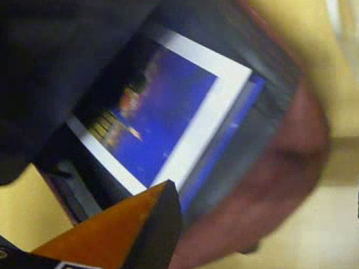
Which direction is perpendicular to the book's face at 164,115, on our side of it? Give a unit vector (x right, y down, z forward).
[-0.59, -0.02, -0.80]

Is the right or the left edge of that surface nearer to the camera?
Right.

